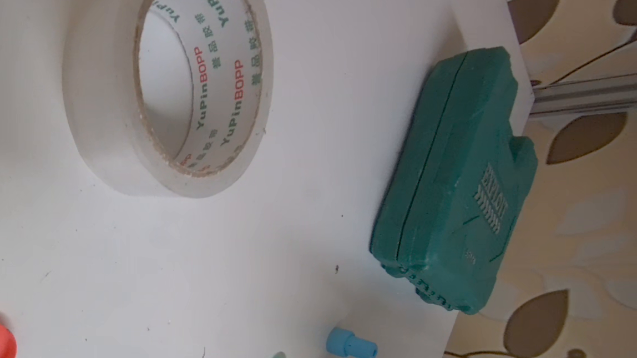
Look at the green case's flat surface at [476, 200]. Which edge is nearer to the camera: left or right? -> The left edge.
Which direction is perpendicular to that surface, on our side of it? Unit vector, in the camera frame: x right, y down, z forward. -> (0.87, 0.04, -0.49)
